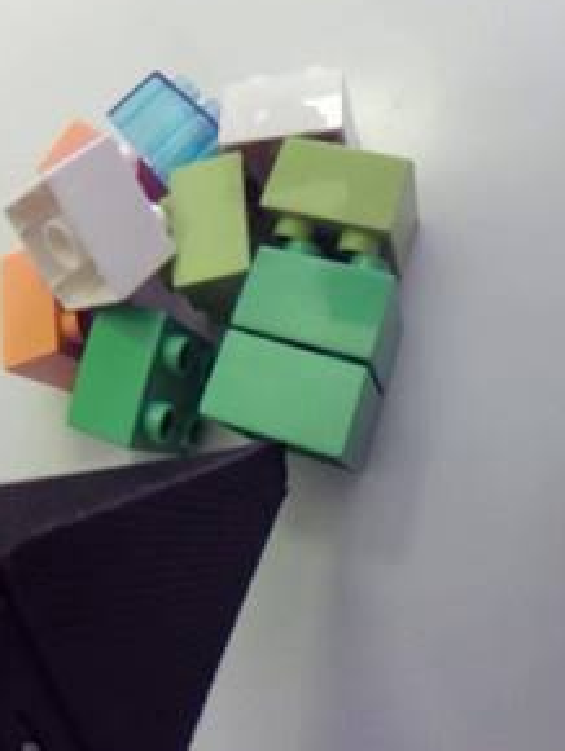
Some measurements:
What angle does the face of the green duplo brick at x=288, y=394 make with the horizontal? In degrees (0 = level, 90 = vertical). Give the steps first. Normal (right, down, forward): [-0.26, -0.21, -0.94]
Up: [-0.27, -0.18, -0.95]
Result: 2°
